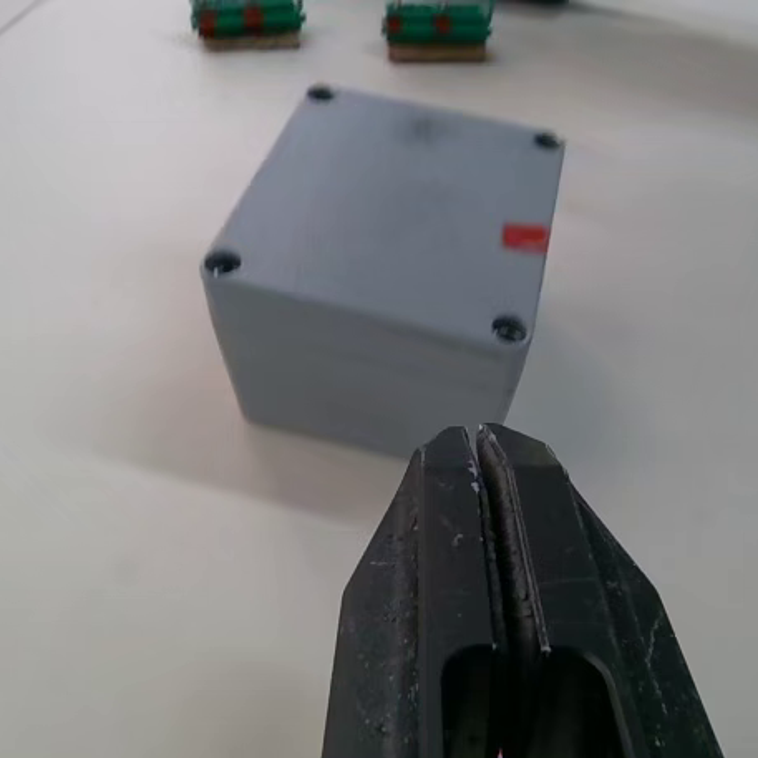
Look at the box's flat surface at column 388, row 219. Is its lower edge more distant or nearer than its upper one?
nearer
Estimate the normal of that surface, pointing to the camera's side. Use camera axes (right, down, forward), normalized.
x=0.01, y=-0.60, z=-0.80
